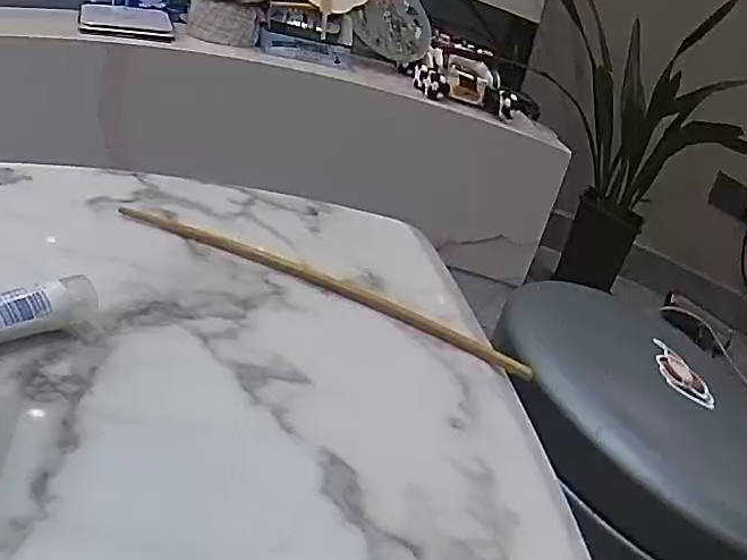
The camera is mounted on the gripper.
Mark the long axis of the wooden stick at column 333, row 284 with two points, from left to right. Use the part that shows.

column 119, row 211 and column 538, row 381

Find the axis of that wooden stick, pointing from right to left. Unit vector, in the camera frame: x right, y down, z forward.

(-0.93, -0.36, 0.08)

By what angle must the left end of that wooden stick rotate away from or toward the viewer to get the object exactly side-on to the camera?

turn it 7° toward the viewer

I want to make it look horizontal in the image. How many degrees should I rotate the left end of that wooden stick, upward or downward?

turn it 22° down

